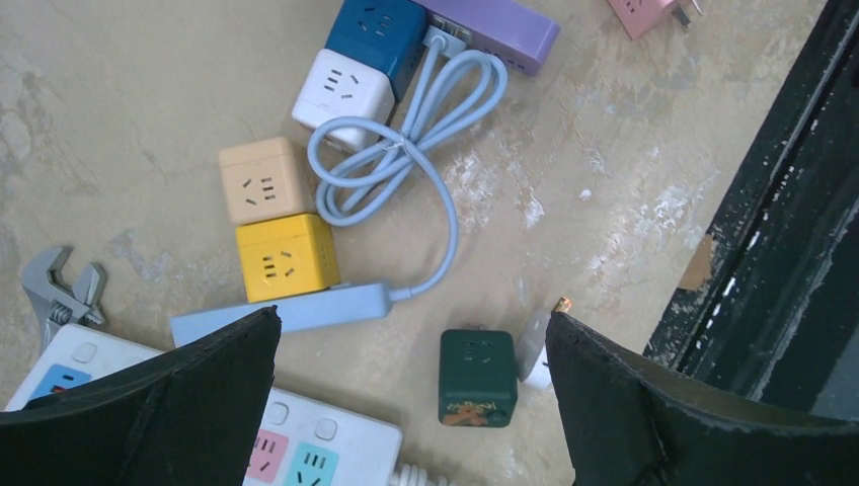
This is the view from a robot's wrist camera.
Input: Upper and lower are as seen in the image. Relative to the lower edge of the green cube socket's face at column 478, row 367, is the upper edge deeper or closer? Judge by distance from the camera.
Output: Deeper.
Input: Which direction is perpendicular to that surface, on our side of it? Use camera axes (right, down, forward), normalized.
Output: x=-0.01, y=-0.69, z=-0.73
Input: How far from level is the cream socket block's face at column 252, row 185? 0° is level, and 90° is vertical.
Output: 2°.
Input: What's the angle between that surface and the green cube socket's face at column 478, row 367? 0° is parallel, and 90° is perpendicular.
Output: 45°.
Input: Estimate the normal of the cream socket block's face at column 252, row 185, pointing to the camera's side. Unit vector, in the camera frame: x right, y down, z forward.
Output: x=-0.03, y=0.02, z=-1.00
